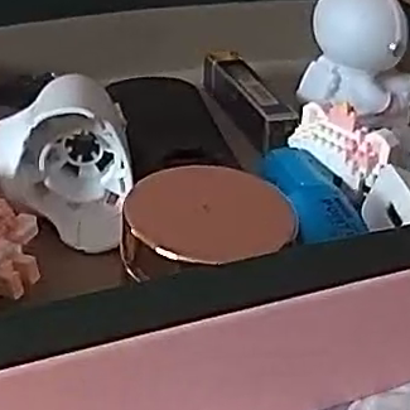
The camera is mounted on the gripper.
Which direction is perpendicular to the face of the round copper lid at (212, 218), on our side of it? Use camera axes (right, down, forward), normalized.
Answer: [0.09, -0.81, -0.58]
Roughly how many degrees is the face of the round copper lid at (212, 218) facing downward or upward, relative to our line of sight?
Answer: 54 deg up.
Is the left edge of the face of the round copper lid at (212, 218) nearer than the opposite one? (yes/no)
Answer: Yes.
